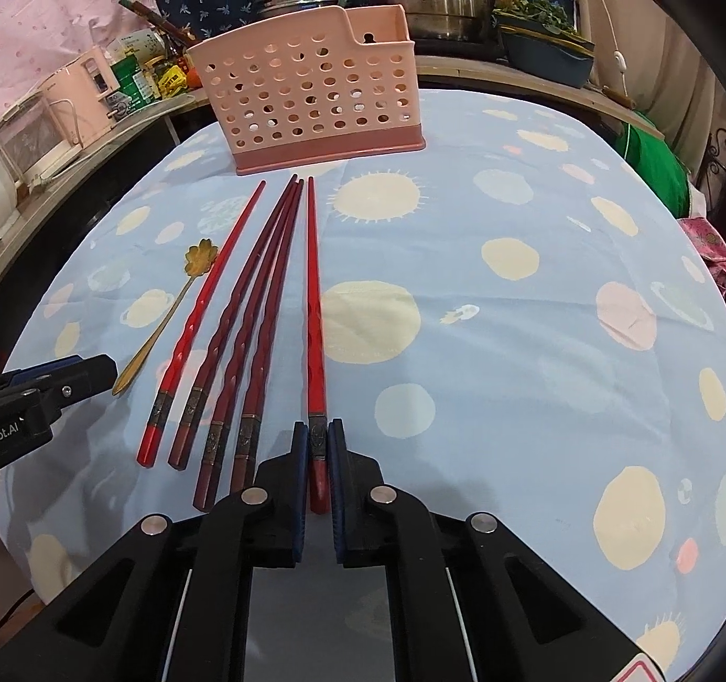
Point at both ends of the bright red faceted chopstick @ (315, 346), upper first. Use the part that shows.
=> (310, 178) and (320, 514)
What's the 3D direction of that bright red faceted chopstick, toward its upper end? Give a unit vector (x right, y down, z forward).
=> [-0.11, -0.80, 0.58]
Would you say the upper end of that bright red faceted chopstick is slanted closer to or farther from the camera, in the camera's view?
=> farther
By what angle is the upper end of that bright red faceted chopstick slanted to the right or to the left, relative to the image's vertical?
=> left by 2 degrees
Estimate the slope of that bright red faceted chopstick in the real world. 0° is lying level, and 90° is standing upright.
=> 2 degrees
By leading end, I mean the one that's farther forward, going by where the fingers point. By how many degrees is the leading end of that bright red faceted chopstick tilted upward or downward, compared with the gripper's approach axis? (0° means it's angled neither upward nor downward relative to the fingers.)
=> up by 41 degrees
